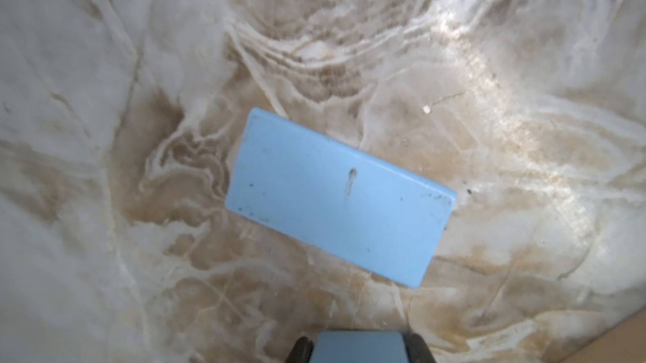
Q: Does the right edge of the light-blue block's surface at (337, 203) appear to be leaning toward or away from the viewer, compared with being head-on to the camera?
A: Toward the viewer.
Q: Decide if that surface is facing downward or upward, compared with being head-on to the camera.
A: Downward.
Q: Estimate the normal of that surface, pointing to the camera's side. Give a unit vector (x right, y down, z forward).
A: [-0.21, 0.13, -0.97]
